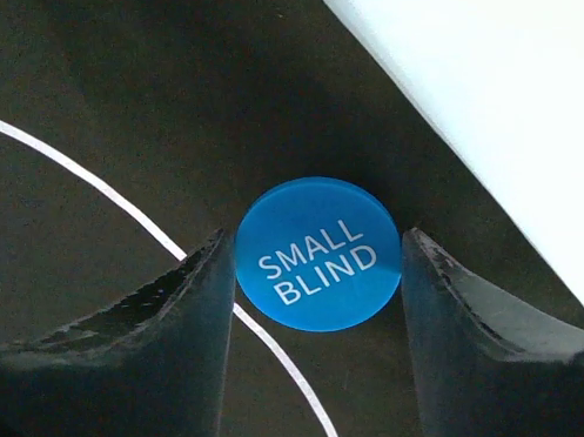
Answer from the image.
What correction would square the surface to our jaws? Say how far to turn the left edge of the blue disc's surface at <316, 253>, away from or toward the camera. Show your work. Normal (right, down, forward): x=-0.10, y=0.20, z=-0.97
Line between the fingertips: x=1.00, y=-0.01, z=-0.07
Result: turn it toward the camera by 2 degrees
